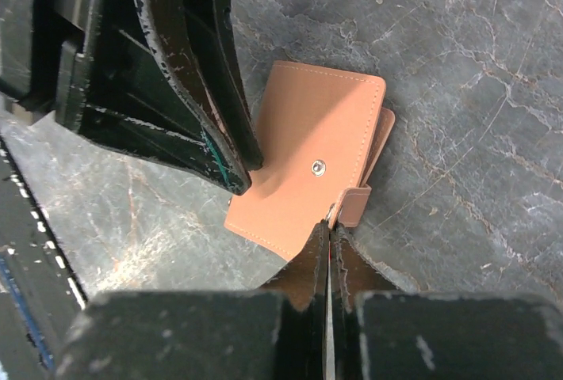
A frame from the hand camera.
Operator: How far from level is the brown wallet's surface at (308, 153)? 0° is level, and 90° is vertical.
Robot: 12°
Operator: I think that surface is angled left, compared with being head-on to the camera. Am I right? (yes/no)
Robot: Yes
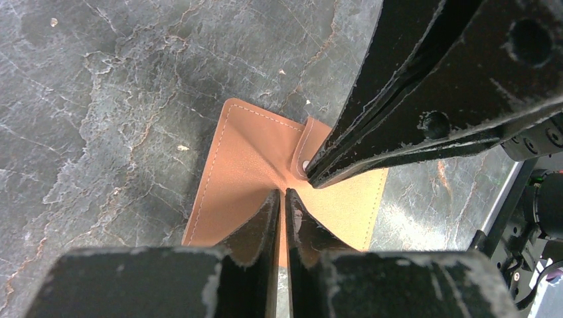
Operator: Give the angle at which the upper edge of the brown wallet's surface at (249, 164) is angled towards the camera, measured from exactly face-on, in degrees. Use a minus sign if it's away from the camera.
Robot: -3
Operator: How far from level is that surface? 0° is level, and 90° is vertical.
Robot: 8°
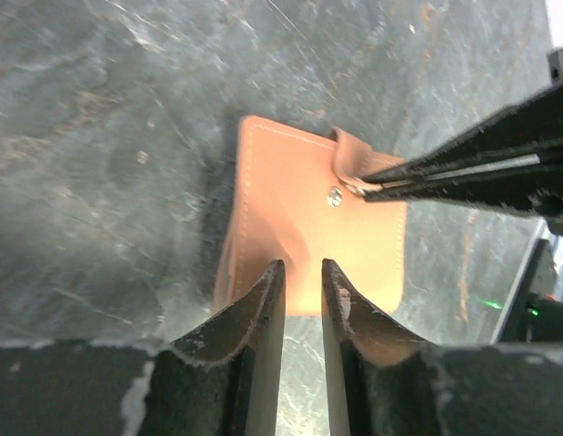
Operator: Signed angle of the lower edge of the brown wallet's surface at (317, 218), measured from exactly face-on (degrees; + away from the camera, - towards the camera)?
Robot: 2
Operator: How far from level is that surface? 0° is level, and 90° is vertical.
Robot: 4°
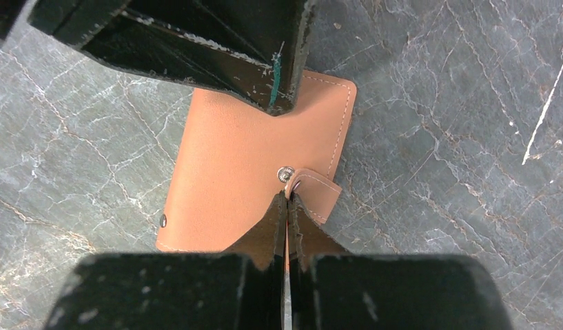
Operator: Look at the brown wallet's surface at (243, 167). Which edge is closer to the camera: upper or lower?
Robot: Upper
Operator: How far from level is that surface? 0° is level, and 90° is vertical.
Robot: 6°
